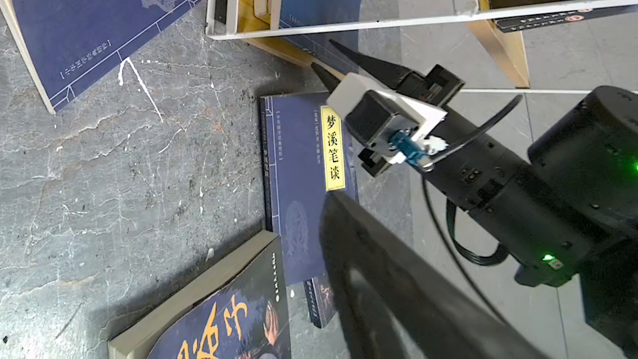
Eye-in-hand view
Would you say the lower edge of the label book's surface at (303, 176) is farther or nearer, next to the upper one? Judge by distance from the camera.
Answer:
Farther
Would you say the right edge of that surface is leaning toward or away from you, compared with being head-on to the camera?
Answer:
Away from me
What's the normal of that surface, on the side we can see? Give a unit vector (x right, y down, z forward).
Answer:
(0.76, 0.16, -0.63)
